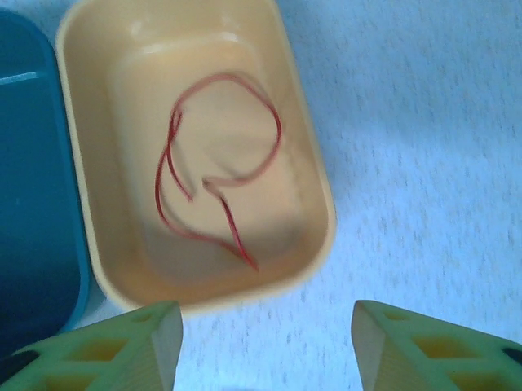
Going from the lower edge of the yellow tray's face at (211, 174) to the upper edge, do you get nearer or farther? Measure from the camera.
farther

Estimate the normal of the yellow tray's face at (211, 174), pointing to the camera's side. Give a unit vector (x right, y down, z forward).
x=0.04, y=-0.16, z=-0.99

